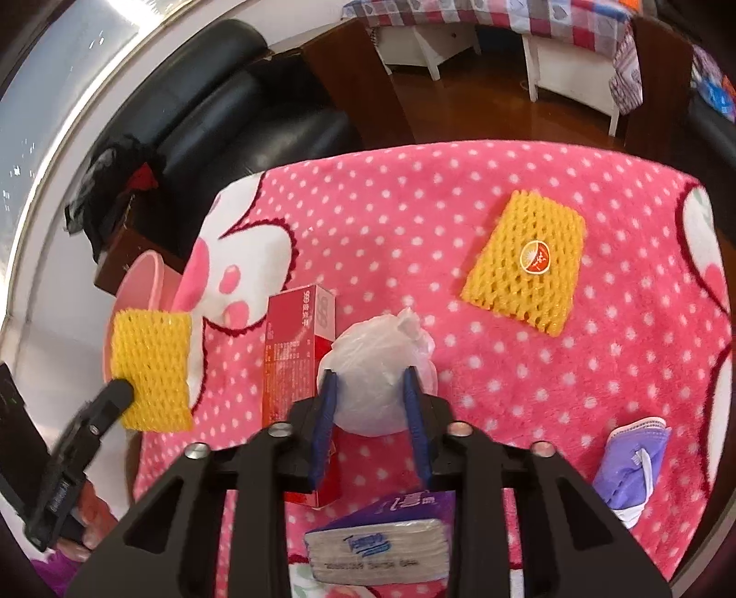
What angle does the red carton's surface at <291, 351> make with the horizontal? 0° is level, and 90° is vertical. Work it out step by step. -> Normal (right, down, forward): x=-0.39, y=-0.36, z=-0.85
Up: x=-0.39, y=-0.34, z=-0.85
Result: 1 degree
